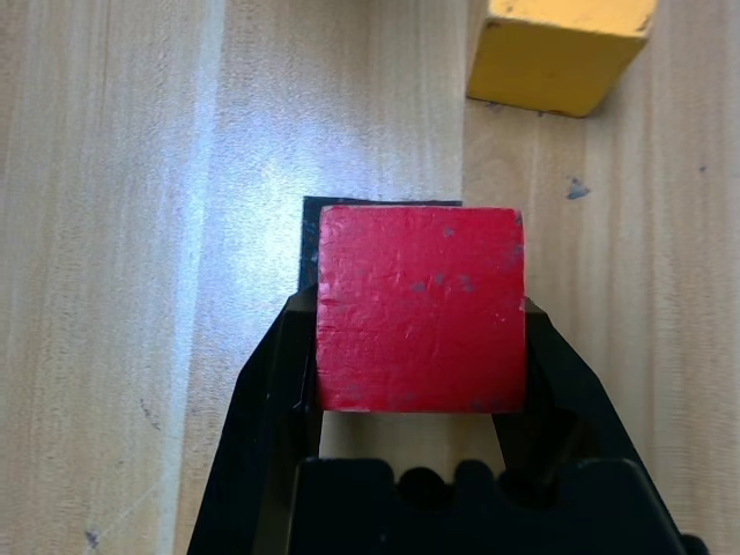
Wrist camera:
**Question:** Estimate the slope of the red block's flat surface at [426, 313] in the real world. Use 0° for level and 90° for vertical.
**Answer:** 3 degrees

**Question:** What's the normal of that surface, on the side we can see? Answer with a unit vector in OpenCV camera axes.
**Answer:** (-0.02, -0.12, -0.99)

